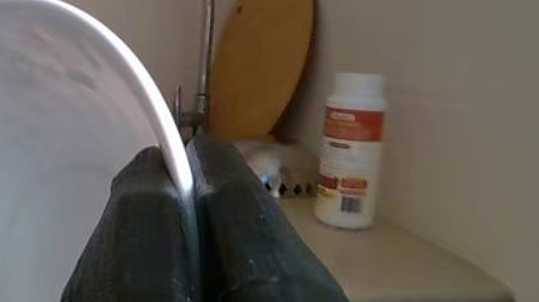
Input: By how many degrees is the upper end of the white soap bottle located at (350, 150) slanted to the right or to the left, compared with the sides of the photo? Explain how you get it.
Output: Ends: upper (358, 74); lower (342, 227)
Result: 6° right
